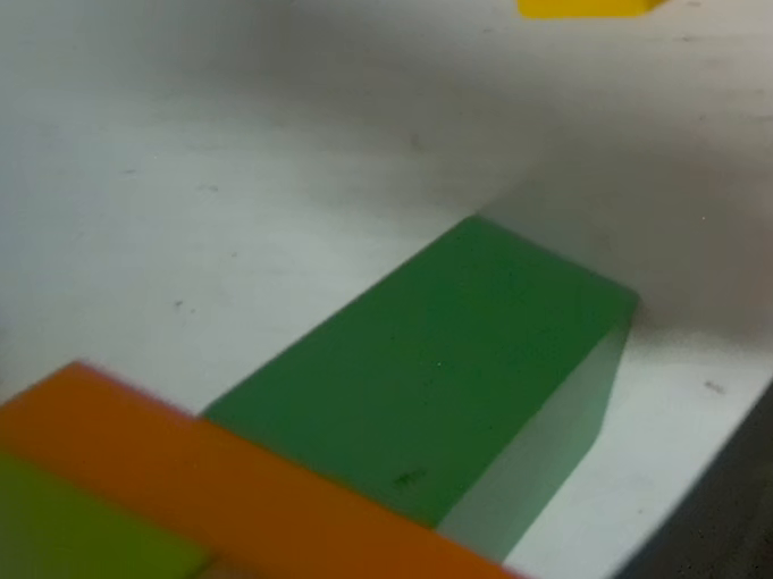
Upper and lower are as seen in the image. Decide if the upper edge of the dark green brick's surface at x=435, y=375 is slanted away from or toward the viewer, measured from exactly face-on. Away
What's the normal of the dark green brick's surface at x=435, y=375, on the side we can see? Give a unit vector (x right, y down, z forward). [-0.08, -0.64, -0.77]
